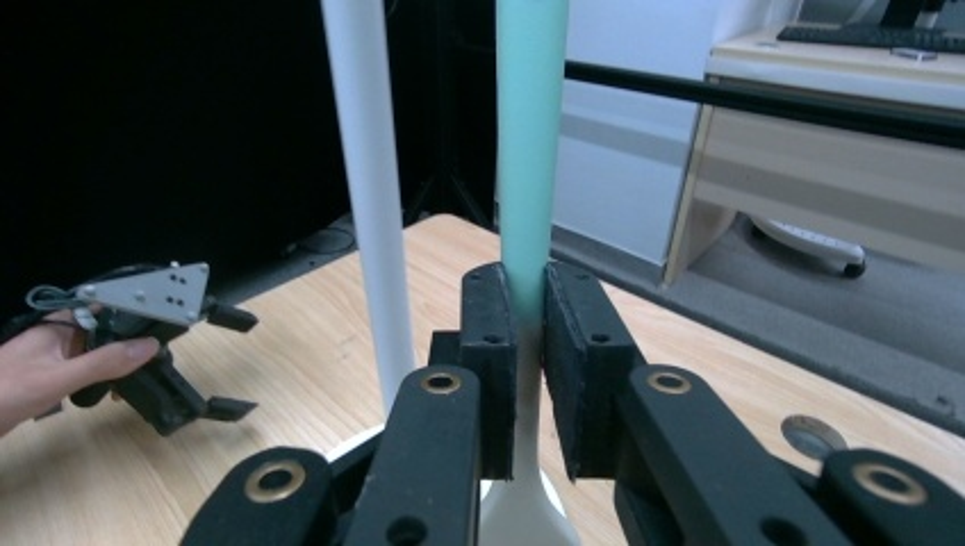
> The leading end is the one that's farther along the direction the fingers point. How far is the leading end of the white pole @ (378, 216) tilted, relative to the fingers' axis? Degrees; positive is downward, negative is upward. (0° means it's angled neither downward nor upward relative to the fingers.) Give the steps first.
Ends: lower (399, 411); upper (354, 0)
Axis, upper to lower (right, down, forward): [-0.03, 0.81, 0.59]
Fingers: [-0.01, -0.30, 0.96]
Result: 71
